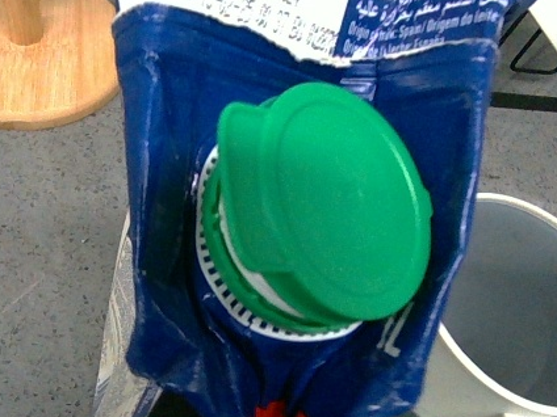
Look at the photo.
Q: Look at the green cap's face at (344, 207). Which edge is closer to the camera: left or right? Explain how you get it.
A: Normal (right, down, forward): [0.50, -0.21, -0.84]
Result: Left
